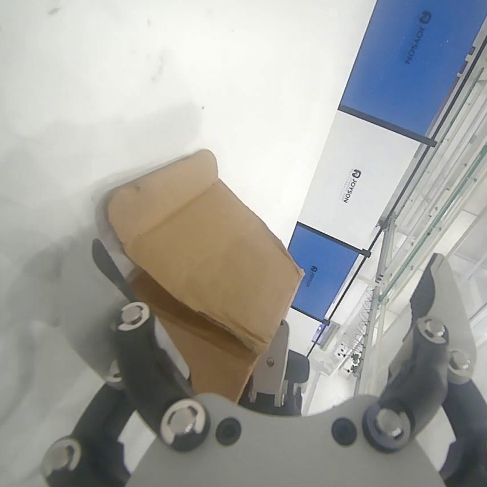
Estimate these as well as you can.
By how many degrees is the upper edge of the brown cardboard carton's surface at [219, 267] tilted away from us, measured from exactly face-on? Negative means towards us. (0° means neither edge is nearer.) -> 24
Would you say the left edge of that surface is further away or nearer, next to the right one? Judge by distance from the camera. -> Nearer
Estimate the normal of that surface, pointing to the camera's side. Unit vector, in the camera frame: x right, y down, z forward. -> x=0.54, y=-0.42, z=-0.73
